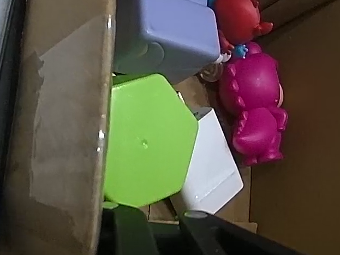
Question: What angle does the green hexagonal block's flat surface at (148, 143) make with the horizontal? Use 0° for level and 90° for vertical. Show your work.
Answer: Normal (right, down, forward): [0.58, -0.06, -0.81]
Up: [0.58, -0.15, -0.80]
Result: 5°.

